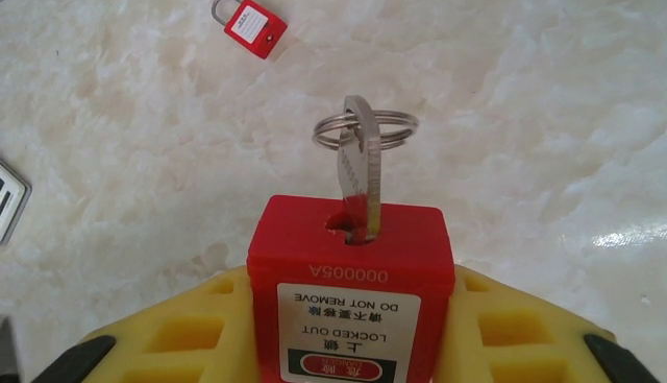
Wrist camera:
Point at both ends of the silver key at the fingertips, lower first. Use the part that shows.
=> (361, 243) and (362, 96)
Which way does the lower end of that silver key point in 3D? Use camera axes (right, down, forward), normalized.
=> (-0.01, 0.99, 0.14)
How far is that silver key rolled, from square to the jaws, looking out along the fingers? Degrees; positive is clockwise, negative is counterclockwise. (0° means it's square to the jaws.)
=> 1
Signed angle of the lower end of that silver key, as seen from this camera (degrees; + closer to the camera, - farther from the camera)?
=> -5
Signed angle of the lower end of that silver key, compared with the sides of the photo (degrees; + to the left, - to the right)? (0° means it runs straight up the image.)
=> 1
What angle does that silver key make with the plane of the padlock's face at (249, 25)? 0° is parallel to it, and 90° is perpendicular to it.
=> 11°
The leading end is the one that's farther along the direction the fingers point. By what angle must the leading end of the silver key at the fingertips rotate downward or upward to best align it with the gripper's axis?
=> turn it 65° downward
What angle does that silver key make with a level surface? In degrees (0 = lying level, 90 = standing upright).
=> 12°
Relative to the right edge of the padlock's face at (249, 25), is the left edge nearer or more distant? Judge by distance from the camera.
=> more distant
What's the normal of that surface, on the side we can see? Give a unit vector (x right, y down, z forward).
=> (-0.40, -0.07, -0.91)
